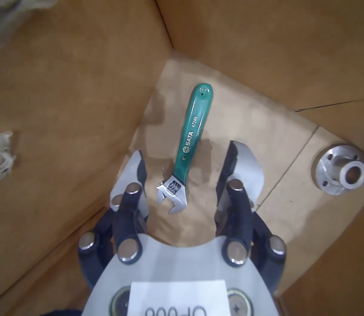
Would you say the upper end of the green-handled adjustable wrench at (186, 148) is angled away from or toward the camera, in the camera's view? Toward
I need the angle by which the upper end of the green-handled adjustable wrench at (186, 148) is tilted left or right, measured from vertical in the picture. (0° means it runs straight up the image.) Right by 17 deg
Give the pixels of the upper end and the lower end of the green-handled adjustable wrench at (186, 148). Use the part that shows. (206, 83) and (167, 212)
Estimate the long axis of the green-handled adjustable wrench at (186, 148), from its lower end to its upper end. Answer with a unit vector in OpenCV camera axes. [0.27, -0.93, -0.26]
